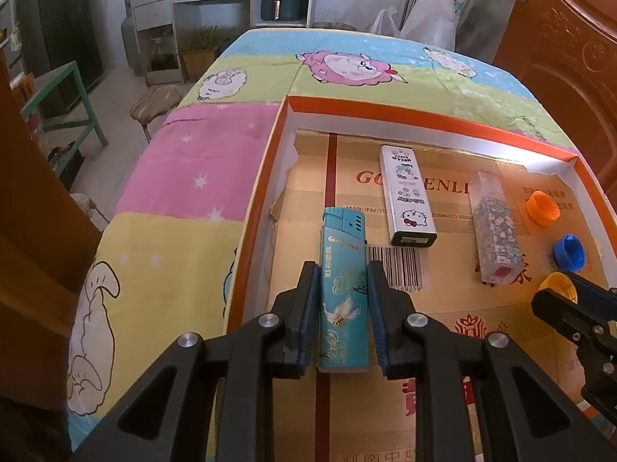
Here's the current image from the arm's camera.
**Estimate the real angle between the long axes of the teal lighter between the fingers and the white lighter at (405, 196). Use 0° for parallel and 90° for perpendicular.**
6°

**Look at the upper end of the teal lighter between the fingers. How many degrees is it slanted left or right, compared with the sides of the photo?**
1° left

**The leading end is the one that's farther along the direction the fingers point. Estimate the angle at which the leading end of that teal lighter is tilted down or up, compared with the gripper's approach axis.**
39° up

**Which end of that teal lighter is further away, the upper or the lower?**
Upper

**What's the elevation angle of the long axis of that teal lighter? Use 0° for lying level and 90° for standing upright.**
3°

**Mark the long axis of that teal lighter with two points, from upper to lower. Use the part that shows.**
(342, 207) and (345, 372)

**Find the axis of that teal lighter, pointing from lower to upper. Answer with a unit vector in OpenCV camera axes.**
[0.05, -0.87, 0.48]

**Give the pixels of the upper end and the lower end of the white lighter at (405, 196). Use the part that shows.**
(395, 142) and (414, 249)

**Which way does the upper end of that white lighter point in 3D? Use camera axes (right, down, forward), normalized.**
[0.10, -0.82, 0.57]

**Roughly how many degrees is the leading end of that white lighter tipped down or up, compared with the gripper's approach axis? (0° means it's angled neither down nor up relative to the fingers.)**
33° up

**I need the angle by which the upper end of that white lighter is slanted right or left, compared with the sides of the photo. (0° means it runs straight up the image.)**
10° left

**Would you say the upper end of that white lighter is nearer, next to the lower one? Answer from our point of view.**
No

